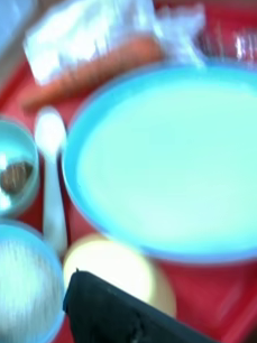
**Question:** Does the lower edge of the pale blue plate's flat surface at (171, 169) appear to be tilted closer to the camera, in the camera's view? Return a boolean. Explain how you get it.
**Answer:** Normal (right, down, forward): (-0.08, -0.40, -0.91)
Result: true

